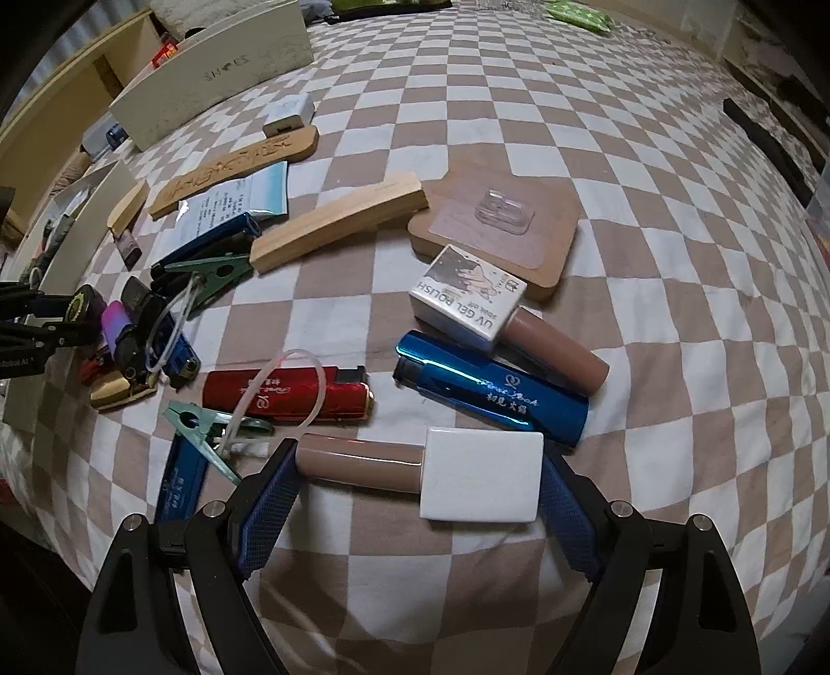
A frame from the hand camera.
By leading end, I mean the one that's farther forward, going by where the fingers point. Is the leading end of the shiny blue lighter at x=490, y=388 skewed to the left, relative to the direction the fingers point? yes
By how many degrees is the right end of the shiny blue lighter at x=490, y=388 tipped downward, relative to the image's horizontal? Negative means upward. 22
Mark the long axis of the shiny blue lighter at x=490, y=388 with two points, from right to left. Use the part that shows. x=584, y=425 and x=395, y=350
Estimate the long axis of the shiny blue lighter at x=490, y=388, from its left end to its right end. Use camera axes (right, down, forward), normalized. x=0.90, y=0.34, z=-0.26
